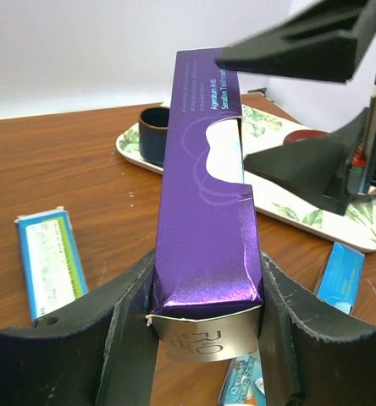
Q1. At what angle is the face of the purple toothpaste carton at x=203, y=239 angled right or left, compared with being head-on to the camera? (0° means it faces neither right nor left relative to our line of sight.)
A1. Left by 6 deg.

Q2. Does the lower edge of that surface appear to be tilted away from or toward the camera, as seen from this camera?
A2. Toward.

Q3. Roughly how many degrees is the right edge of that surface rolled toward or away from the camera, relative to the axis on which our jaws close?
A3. Toward by 2 deg.

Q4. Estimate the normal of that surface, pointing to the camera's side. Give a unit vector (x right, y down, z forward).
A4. (-0.12, -0.66, -0.74)

